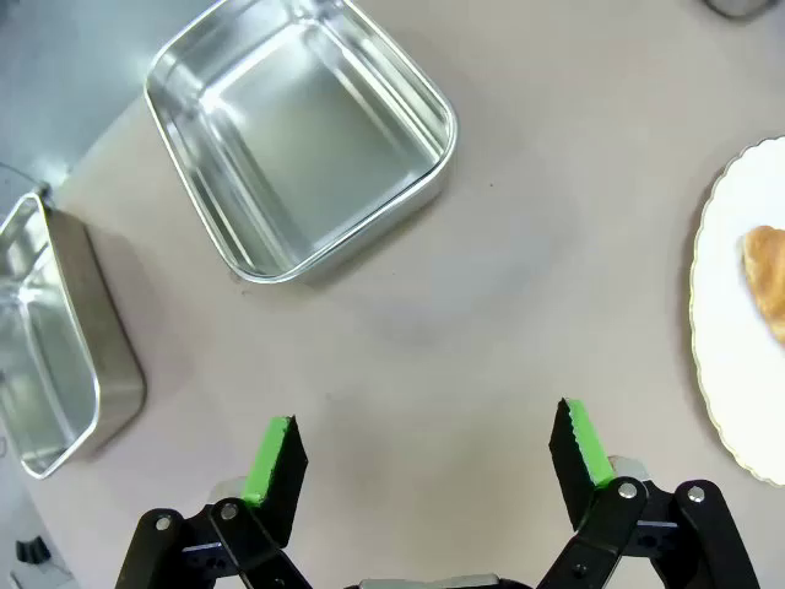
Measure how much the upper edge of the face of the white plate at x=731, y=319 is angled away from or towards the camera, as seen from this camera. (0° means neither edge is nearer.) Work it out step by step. Normal (right, down, forward): [-0.13, -0.09, -0.99]
Result: away from the camera by 2°
